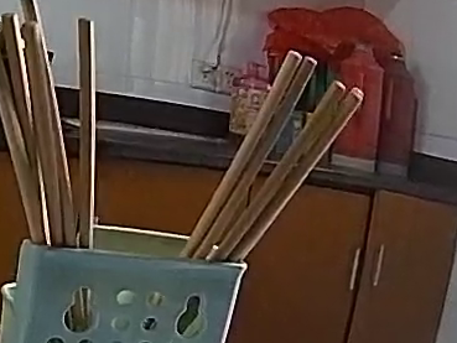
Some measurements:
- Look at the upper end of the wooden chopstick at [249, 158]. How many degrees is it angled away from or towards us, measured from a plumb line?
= towards by 13 deg
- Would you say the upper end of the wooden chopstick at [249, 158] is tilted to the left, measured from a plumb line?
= no
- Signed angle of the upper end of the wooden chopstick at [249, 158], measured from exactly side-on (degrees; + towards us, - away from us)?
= 14
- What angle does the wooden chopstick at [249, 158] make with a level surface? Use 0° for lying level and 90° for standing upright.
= 66 deg
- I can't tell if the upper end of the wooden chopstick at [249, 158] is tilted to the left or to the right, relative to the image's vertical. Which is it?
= right
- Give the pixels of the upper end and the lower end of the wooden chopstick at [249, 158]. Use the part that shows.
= [303, 55] and [190, 260]
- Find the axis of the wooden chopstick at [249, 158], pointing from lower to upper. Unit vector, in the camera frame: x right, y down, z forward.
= (0.49, -0.83, -0.27)
